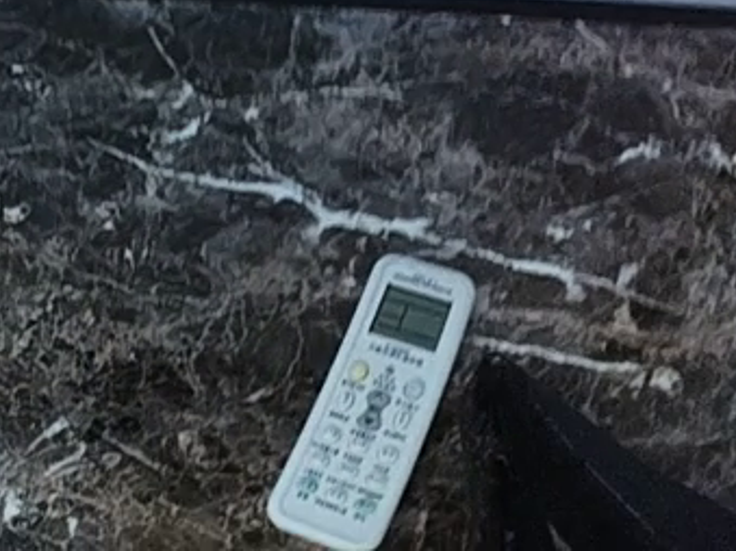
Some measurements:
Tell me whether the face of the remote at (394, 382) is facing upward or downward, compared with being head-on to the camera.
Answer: Up.
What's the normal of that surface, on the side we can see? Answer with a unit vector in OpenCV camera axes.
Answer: x=0.01, y=-0.42, z=-0.91
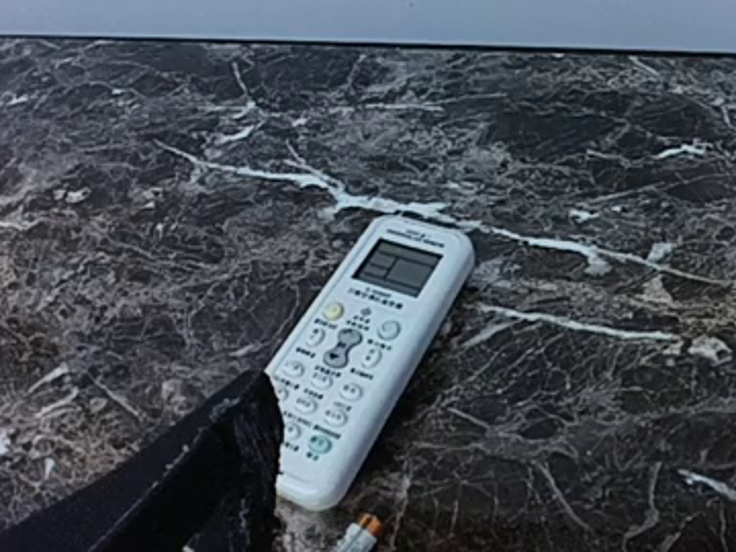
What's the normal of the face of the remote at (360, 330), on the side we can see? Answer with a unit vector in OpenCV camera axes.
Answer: x=-0.20, y=-0.66, z=-0.72
